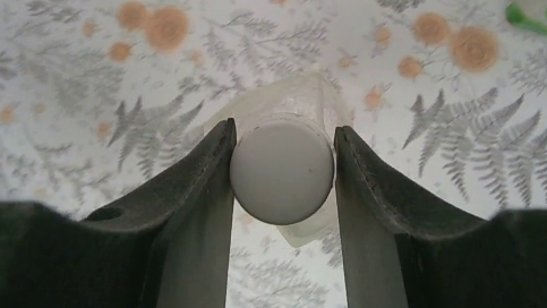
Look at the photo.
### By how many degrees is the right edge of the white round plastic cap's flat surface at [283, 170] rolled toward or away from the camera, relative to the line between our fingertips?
Away by 6°.

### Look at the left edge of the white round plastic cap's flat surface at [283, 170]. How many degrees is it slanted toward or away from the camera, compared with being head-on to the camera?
Toward by 5°.

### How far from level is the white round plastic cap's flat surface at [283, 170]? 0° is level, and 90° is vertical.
17°.

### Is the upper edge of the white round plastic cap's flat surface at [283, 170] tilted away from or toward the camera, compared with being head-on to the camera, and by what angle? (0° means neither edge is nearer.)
Toward by 4°.

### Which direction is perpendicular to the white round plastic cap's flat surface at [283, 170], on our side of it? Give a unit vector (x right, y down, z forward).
x=0.06, y=0.04, z=-1.00

